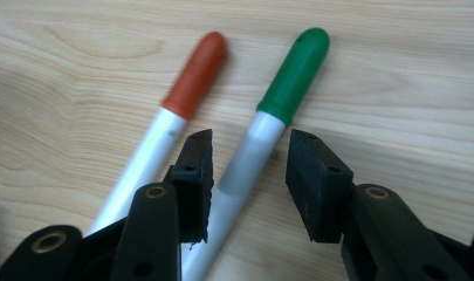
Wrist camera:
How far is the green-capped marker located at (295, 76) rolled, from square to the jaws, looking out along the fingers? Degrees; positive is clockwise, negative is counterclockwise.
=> 31
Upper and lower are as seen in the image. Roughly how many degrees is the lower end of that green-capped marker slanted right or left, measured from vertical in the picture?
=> 29 degrees left.
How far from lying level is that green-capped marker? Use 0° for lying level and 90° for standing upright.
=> 1 degree.
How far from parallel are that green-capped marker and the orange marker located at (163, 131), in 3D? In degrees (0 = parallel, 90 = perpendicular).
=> 2 degrees.
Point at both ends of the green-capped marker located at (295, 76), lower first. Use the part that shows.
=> (271, 118) and (322, 29)
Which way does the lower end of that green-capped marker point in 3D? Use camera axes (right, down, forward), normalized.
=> x=-0.49, y=0.87, z=-0.06
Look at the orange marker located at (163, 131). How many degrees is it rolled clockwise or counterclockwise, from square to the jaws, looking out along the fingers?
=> 33 degrees clockwise.
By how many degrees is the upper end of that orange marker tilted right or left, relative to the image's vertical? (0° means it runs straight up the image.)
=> 32 degrees right.
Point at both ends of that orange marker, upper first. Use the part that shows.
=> (223, 36) and (98, 236)
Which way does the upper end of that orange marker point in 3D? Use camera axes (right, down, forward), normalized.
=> x=0.51, y=-0.85, z=0.08
